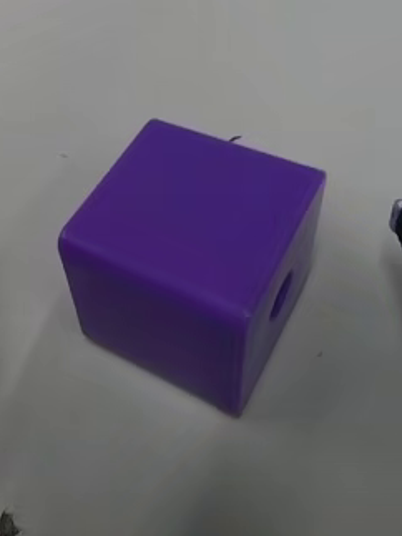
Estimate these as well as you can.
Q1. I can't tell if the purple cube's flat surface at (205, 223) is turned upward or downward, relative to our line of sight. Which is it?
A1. Upward.

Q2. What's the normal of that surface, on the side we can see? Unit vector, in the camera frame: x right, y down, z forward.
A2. x=0.01, y=-0.59, z=-0.81

